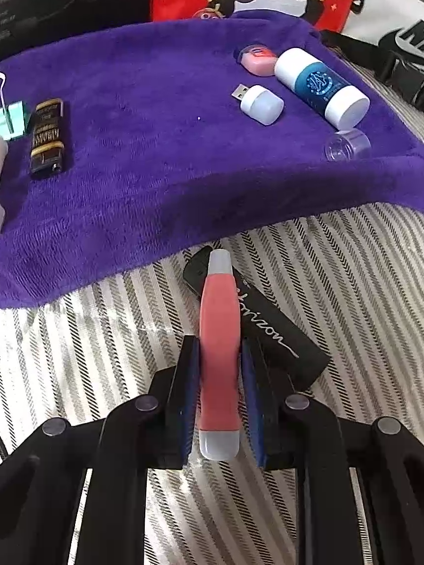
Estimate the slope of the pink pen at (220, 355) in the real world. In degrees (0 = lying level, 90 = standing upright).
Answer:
8°
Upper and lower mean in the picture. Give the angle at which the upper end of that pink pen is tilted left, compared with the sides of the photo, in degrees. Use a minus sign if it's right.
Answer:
-1
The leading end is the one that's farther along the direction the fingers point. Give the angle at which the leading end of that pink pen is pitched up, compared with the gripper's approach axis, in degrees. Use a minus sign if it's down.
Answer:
60
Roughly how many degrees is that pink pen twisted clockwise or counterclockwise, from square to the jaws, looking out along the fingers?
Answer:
Clockwise by 1°
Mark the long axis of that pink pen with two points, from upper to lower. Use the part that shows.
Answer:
(222, 249) and (217, 461)
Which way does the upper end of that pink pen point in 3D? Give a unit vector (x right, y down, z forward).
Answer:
[0.03, -0.98, 0.20]
